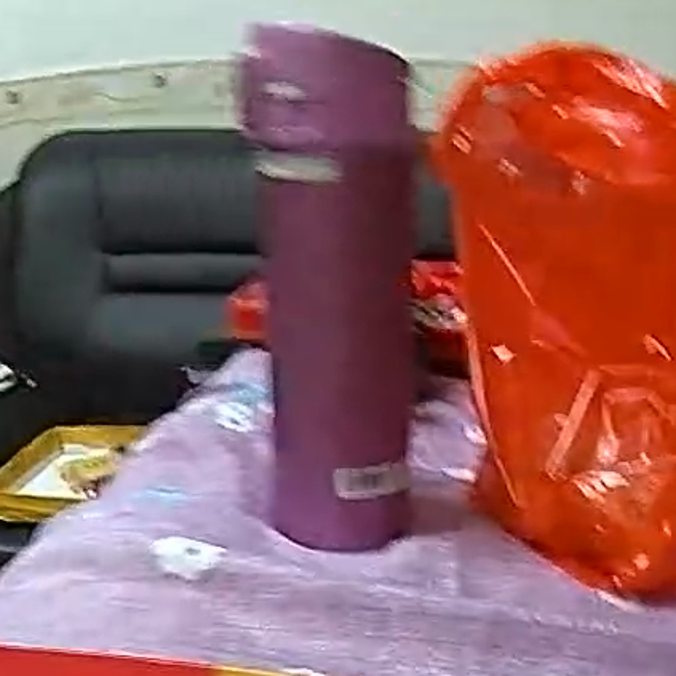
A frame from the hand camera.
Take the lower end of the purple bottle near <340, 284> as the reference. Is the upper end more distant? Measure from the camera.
No.

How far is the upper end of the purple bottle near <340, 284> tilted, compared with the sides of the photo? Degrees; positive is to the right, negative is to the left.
-3

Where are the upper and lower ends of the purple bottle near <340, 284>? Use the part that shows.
<320, 22> and <345, 552>

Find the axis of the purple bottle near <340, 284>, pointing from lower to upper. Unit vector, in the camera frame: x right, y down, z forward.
x=-0.01, y=-0.97, z=-0.26

